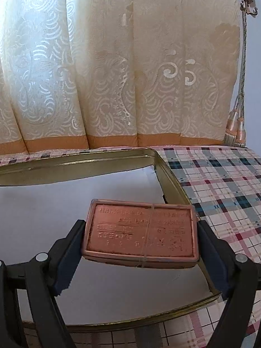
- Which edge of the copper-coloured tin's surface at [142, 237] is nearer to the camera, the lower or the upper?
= The lower edge
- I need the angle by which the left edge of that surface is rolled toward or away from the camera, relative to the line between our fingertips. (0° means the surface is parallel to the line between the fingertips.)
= 0°
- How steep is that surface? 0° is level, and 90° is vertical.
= 11°
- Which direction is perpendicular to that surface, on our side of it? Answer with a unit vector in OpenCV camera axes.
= x=-0.03, y=-0.68, z=-0.73
